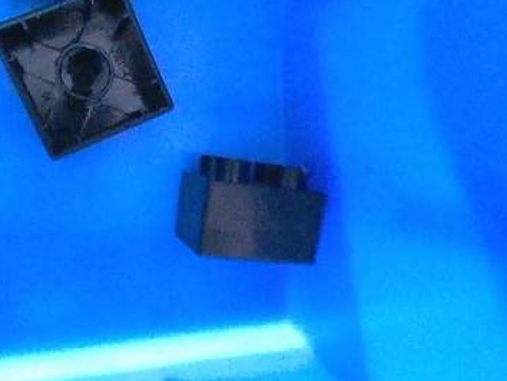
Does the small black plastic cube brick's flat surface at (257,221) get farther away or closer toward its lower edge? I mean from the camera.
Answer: Farther away.
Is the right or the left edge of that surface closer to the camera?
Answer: Left.
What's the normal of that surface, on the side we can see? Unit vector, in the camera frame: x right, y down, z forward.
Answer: [0.29, 0.16, -0.94]
